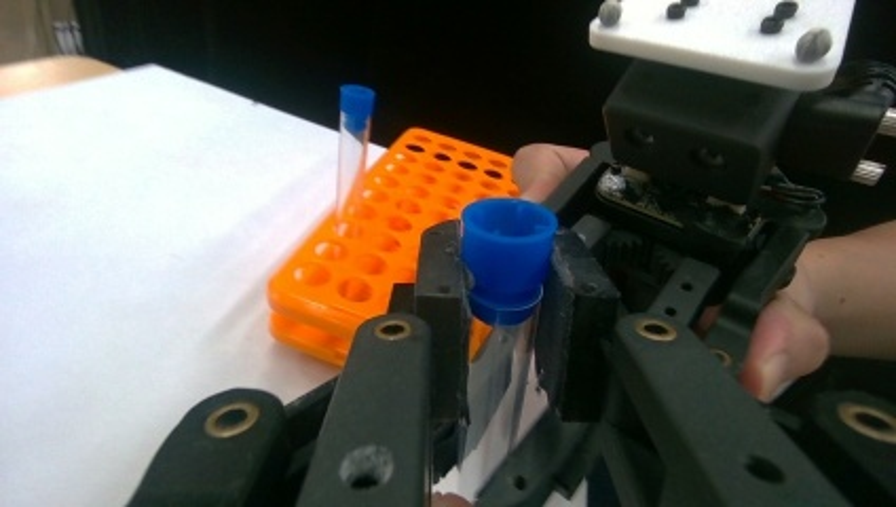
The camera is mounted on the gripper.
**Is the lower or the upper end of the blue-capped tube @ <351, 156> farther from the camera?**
lower

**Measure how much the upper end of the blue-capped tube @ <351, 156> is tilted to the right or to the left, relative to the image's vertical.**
6° right

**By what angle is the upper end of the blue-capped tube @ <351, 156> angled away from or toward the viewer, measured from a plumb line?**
1° toward

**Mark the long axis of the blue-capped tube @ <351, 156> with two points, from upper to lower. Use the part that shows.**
<359, 85> and <344, 223>

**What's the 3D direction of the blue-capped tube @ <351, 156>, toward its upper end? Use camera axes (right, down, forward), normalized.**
[0.22, -0.78, -0.59]

